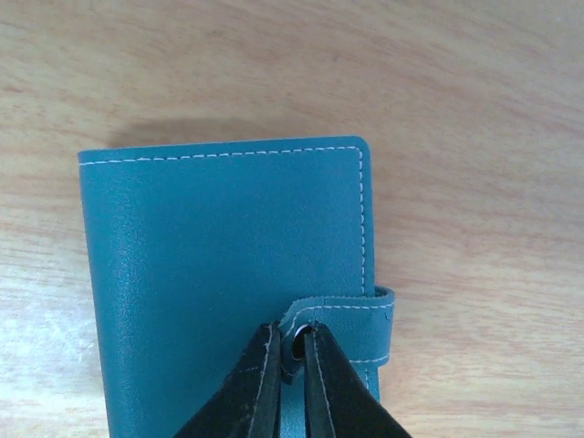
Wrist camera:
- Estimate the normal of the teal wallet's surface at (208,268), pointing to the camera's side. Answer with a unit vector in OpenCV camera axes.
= (0.18, 0.09, -0.98)
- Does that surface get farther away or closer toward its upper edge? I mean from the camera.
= Closer.
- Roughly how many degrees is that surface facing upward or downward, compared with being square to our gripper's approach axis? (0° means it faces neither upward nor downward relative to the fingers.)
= Up by 21 degrees.
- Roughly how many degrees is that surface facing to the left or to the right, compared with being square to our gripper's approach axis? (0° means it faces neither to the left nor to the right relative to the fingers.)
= Right by 11 degrees.
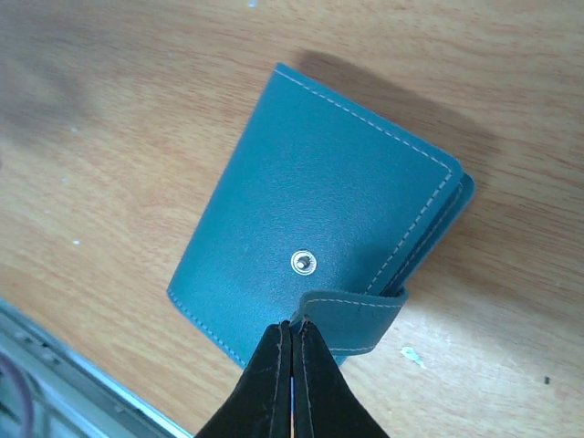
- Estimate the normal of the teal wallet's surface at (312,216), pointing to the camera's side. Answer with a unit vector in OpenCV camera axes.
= (-0.45, 0.07, -0.89)
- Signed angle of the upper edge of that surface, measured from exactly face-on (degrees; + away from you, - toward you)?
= -4
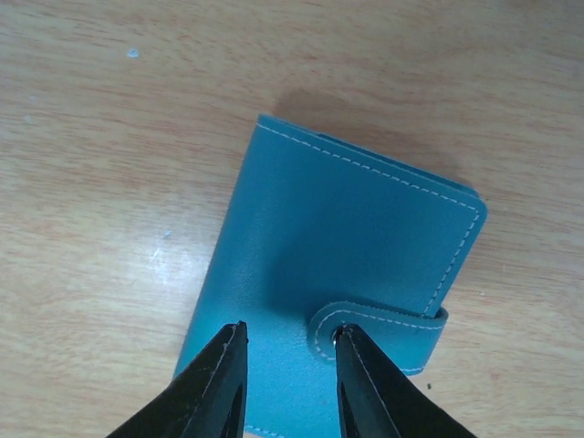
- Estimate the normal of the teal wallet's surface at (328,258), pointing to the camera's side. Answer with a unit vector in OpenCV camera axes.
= (-0.02, 0.24, -0.97)
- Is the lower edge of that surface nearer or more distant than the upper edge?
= More distant.
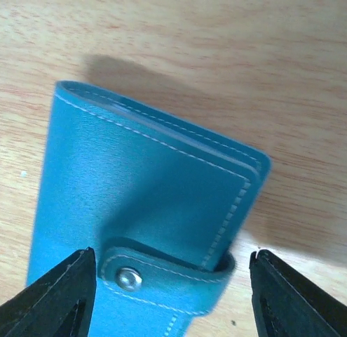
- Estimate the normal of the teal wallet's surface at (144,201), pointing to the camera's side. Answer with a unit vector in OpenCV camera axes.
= (-0.22, 0.31, -0.92)
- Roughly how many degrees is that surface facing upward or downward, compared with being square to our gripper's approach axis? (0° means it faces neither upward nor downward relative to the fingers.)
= Up by 8 degrees.
